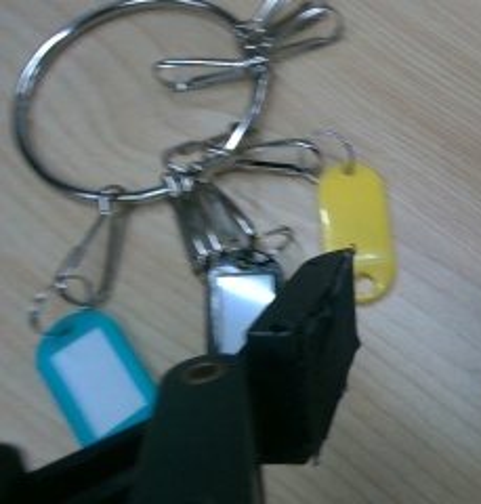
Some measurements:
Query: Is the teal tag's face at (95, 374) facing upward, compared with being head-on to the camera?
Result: Yes.
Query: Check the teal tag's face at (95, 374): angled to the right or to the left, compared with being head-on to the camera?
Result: Left.
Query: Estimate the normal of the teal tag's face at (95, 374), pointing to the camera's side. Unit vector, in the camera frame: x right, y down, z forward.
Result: [-0.30, -0.36, -0.88]
